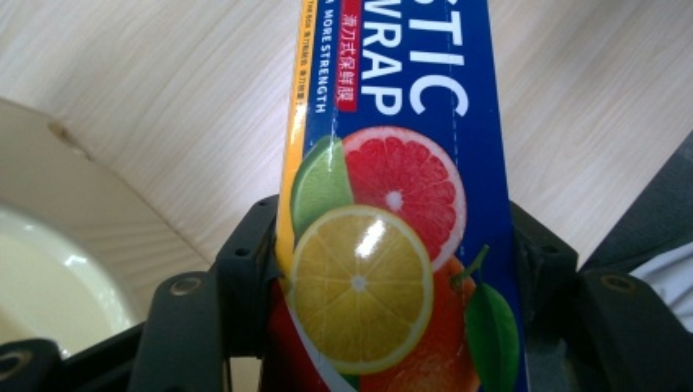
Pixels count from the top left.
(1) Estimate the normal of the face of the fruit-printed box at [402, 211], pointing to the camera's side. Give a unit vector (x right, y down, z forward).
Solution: (0.05, -0.29, -0.96)
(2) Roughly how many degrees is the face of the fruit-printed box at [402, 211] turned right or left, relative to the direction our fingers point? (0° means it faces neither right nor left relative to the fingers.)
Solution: 3 deg right.
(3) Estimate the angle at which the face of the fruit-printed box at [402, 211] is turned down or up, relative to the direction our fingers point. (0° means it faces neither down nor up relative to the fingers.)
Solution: 35 deg up.
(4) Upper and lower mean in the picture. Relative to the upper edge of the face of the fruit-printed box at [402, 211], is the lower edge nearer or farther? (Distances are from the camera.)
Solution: Nearer.
